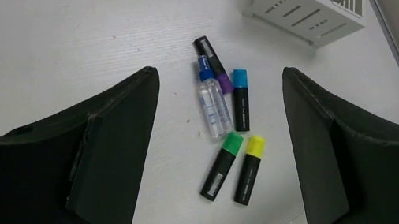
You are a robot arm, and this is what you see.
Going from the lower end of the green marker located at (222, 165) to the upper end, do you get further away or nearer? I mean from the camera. further away
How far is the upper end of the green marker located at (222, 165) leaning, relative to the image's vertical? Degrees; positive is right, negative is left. 27
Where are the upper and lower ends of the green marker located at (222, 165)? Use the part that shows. (237, 134) and (205, 197)
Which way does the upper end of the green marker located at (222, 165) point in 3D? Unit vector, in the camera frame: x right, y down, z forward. (0.50, -0.82, 0.30)
